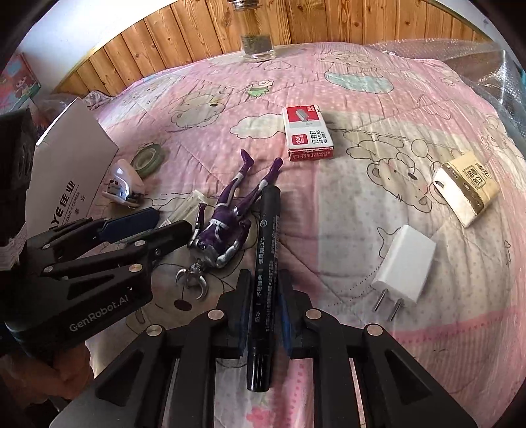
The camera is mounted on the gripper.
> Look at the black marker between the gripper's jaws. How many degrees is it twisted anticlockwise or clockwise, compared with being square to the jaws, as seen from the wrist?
5° clockwise.
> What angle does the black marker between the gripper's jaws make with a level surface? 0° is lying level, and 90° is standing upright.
1°.
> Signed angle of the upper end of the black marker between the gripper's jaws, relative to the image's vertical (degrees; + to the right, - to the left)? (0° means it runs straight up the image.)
4
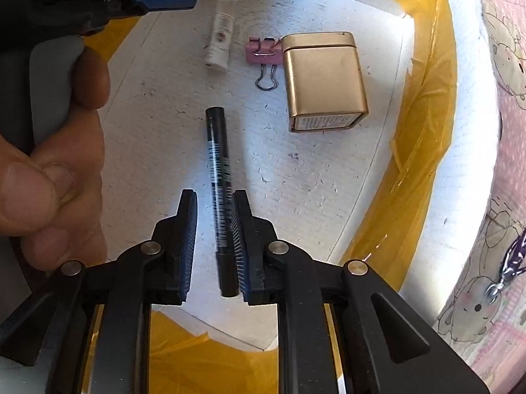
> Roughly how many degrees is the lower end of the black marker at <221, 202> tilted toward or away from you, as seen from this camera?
5° away.
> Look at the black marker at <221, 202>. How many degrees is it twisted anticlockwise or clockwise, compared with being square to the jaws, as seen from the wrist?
4° anticlockwise.
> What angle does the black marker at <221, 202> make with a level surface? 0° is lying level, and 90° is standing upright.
1°.
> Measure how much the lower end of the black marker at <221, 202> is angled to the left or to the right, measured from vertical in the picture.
4° right.
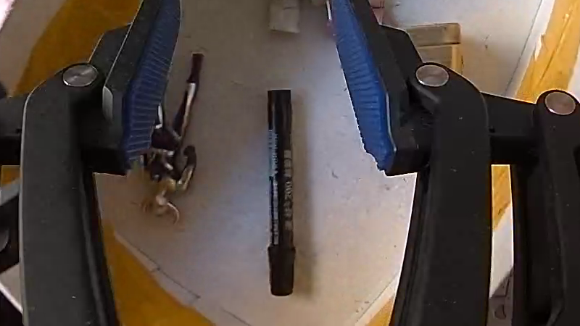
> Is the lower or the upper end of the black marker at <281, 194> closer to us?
Upper.
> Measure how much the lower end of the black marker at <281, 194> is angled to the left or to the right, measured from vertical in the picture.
1° right.
